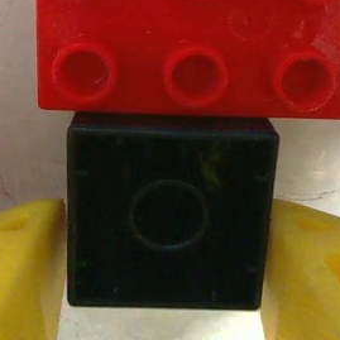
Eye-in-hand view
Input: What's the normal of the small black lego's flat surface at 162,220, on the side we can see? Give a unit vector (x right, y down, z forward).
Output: [0.02, 0.45, -0.89]
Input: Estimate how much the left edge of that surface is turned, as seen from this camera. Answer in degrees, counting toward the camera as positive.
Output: 1
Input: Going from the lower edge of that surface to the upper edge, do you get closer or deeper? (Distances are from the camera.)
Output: Closer
